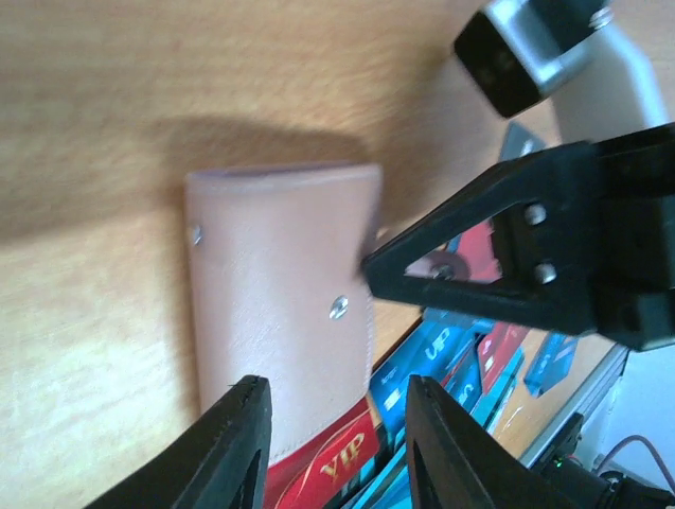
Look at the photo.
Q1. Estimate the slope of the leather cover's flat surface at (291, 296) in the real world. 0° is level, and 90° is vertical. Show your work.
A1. Normal (right, down, forward): (0.66, 0.30, -0.69)
Up: (0.65, 0.28, -0.70)
Result: 1°

